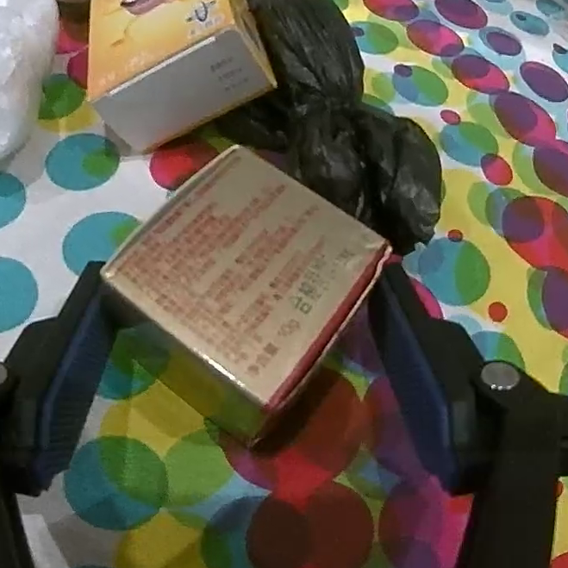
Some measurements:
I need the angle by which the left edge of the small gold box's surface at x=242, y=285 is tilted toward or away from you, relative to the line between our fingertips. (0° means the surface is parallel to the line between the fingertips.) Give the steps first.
Normal (right, down, forward): [0.11, -0.41, -0.90]
Line between the fingertips: [1.00, -0.01, 0.08]
Result: Toward by 2°
